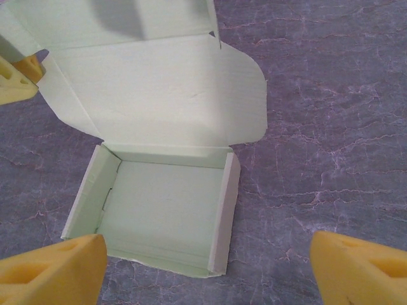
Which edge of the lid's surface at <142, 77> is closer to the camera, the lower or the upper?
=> The upper edge
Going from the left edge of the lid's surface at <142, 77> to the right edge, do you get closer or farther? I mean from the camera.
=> Closer
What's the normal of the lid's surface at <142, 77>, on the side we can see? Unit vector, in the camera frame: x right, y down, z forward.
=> x=-0.29, y=0.72, z=-0.63
